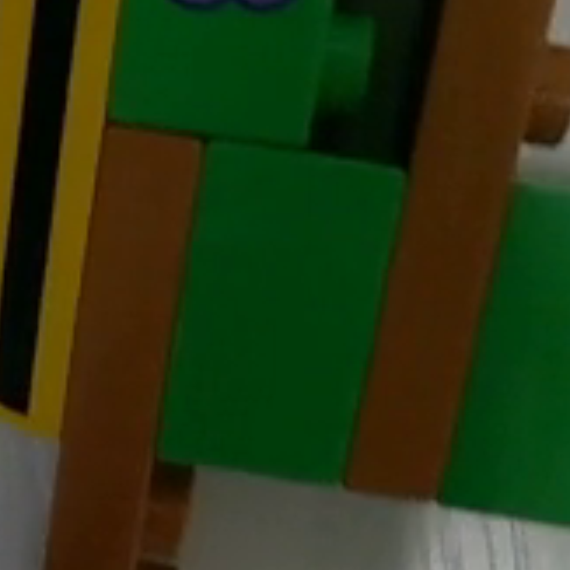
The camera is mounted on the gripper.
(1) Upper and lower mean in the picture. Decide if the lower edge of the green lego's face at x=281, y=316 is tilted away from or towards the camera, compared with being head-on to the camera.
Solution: away from the camera
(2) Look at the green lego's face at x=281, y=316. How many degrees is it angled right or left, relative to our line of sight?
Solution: 1° right
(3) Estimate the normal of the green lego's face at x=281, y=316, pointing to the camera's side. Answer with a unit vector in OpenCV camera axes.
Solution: [0.03, 0.14, -0.99]
